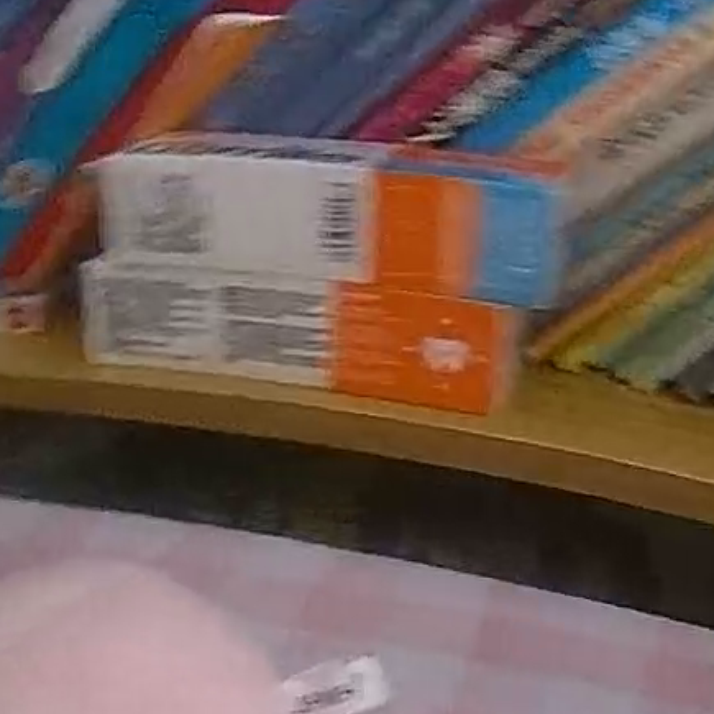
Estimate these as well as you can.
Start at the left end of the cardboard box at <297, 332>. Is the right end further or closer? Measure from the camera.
closer

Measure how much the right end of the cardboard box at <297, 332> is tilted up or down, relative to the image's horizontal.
8° down

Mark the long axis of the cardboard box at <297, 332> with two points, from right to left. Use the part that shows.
<515, 370> and <76, 307>

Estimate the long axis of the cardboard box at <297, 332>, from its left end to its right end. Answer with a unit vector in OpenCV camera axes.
(0.96, 0.16, -0.23)

